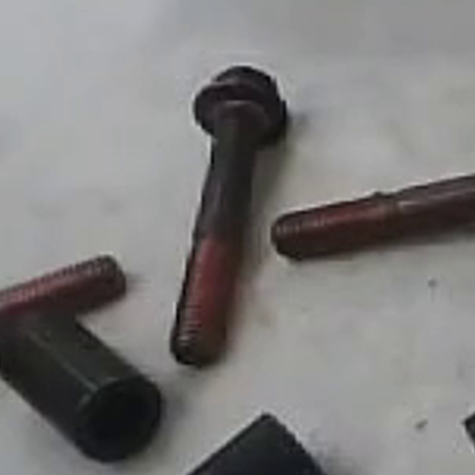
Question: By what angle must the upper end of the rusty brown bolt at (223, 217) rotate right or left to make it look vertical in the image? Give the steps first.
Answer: Ends: upper (251, 67); lower (194, 367)
Result: turn it left by 11 degrees

